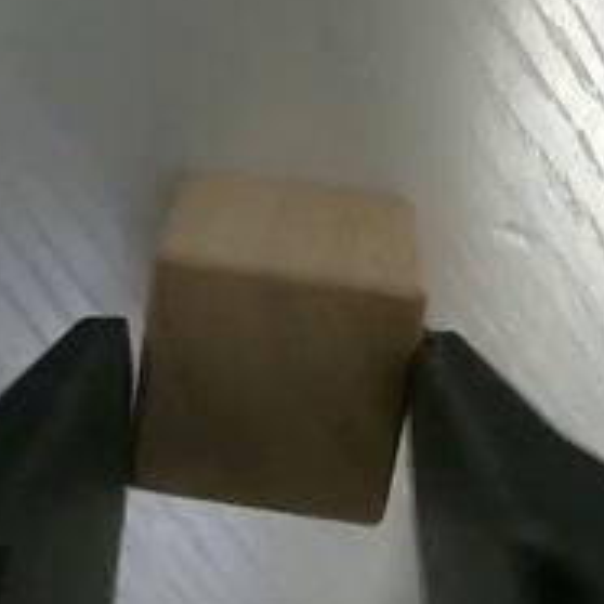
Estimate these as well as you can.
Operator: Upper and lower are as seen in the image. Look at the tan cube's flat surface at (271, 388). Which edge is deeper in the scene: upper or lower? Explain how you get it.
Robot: Normal (right, down, forward): [-0.03, 0.39, -0.92]
Result: Lower.
